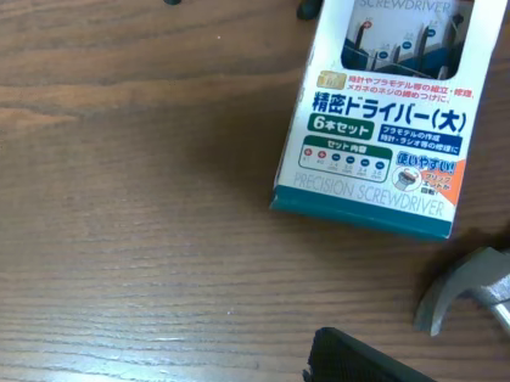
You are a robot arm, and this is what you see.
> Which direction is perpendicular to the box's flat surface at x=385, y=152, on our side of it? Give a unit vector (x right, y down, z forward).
[0.06, -0.15, -0.99]
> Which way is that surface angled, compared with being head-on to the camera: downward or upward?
up
